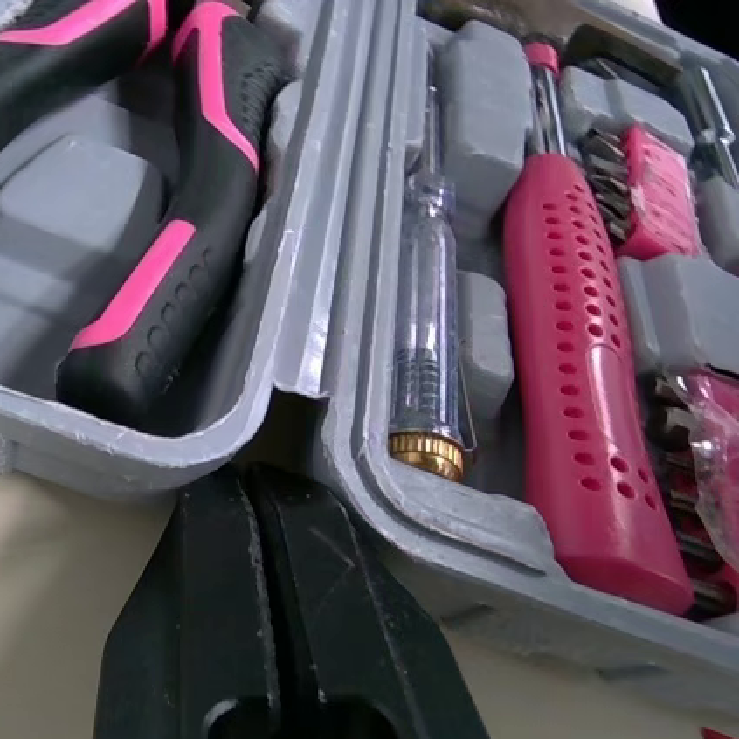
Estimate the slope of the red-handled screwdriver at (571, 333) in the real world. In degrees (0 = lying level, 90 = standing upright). 0°
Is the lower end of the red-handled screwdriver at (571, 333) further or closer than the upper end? closer
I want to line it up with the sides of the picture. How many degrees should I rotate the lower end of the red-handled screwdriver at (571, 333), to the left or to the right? turn it left by 8°
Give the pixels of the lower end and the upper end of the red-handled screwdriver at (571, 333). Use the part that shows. (608, 615) and (531, 43)
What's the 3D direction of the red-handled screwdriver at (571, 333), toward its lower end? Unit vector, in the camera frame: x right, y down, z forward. (-0.07, 0.73, -0.68)
